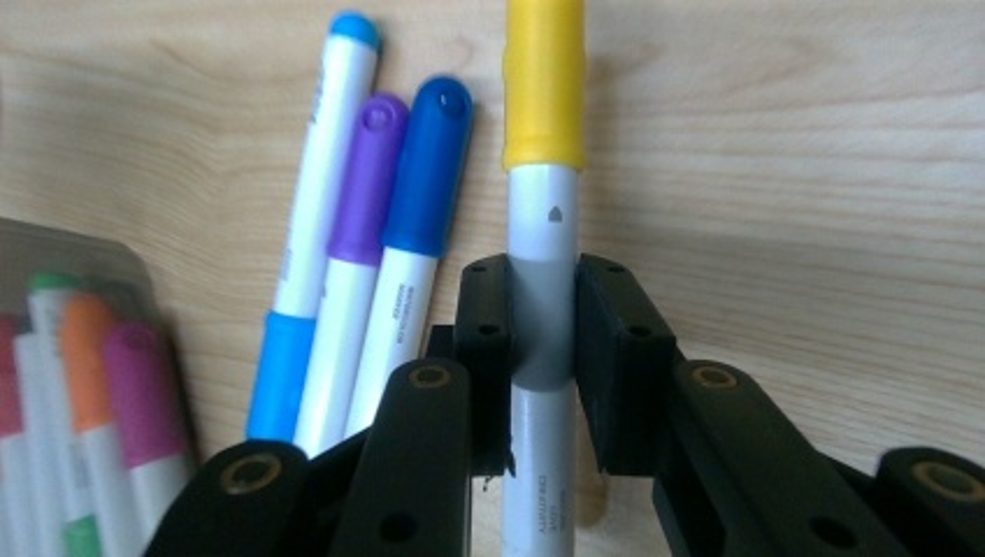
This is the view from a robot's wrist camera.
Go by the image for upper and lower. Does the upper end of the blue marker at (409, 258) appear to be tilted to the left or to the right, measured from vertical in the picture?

right

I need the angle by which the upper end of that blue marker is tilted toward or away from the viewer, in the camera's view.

toward by 3 degrees

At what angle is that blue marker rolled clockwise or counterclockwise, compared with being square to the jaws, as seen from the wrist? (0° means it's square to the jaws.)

CW by 14 degrees

